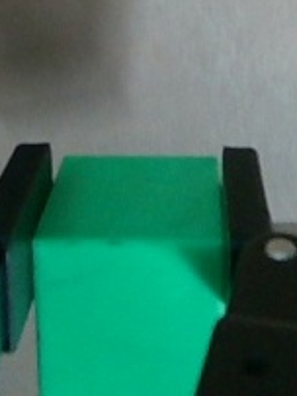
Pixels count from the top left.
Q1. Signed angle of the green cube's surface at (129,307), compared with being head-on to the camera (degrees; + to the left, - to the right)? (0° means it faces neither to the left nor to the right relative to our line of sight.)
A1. 7

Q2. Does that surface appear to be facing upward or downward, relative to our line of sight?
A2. downward

